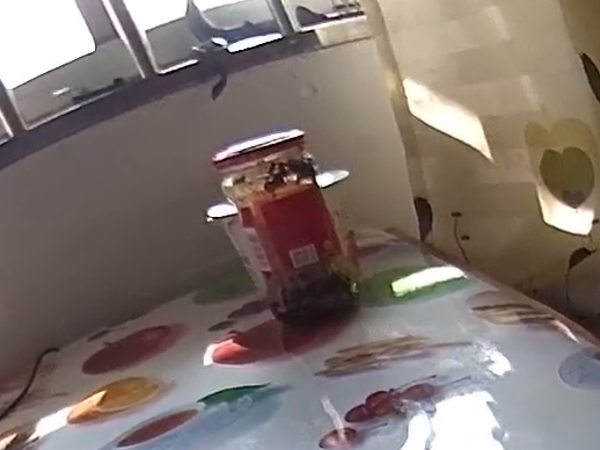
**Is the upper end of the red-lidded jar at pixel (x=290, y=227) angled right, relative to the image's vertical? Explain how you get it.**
Ends: upper (x=255, y=137); lower (x=324, y=319)
Result: No

